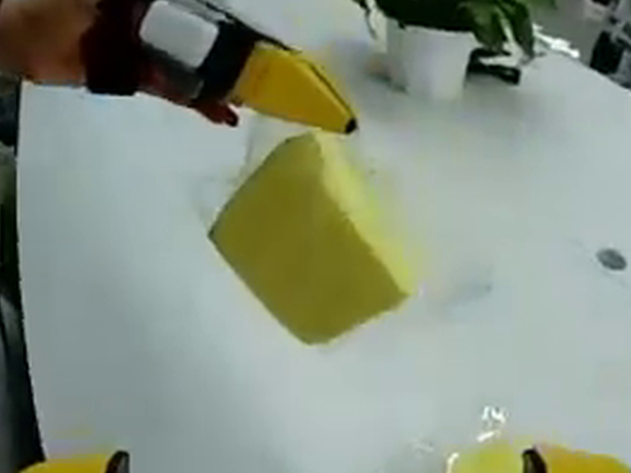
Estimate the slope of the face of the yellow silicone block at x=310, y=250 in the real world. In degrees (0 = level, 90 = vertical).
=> 74°
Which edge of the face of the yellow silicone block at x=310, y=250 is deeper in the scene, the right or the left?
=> the left edge
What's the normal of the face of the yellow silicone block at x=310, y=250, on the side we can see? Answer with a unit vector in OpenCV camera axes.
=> [-0.38, 0.34, -0.86]
